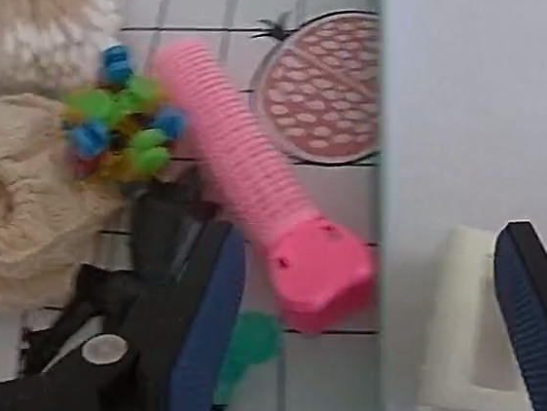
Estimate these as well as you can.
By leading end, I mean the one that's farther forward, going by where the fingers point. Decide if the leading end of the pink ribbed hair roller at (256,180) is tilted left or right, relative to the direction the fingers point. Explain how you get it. Ends: upper (171,41); lower (348,316)
Axis, lower to upper (right, down, forward): x=-0.50, y=-0.77, z=0.41
Fingers: x=0.13, y=-0.45, z=0.88
Result: Left
